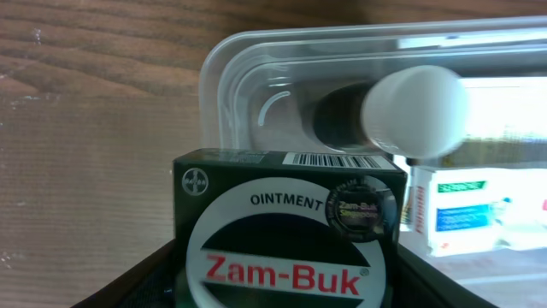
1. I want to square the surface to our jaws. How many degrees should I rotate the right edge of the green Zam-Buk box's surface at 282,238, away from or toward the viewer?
turn it 6° away from the viewer
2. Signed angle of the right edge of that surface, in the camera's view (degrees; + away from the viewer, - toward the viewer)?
-5
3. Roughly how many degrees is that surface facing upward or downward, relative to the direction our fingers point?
18° up
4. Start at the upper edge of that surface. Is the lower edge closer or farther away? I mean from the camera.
farther away
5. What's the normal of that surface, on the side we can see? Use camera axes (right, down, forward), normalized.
x=-0.10, y=0.14, z=-0.99
